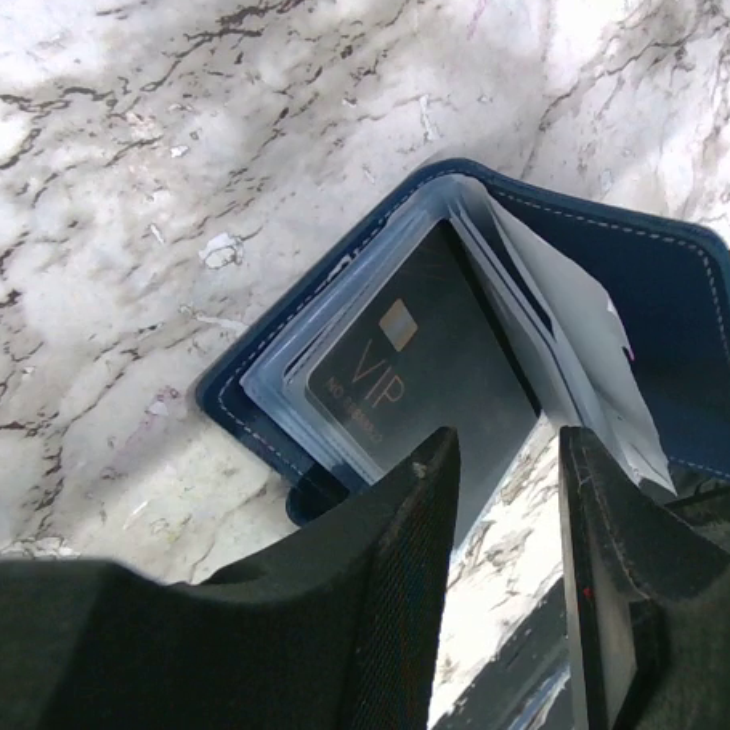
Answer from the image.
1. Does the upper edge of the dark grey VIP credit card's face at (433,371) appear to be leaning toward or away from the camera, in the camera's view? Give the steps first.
Normal (right, down, forward): x=0.61, y=0.32, z=-0.72
Result: toward
